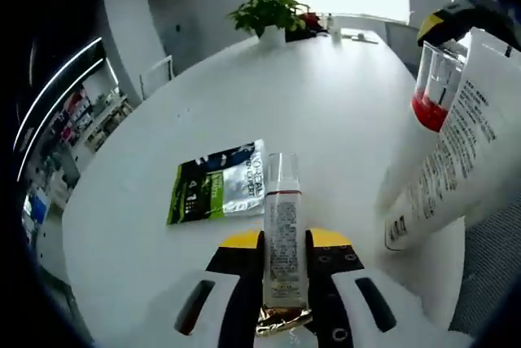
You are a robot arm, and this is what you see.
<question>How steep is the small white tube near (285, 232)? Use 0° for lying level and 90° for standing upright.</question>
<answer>14 deg</answer>
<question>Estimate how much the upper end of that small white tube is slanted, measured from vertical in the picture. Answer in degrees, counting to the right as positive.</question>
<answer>-2</answer>
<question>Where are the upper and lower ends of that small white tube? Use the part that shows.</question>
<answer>(282, 153) and (286, 308)</answer>
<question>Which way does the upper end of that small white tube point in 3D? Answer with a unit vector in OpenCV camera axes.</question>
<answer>x=0.02, y=-0.92, z=0.39</answer>
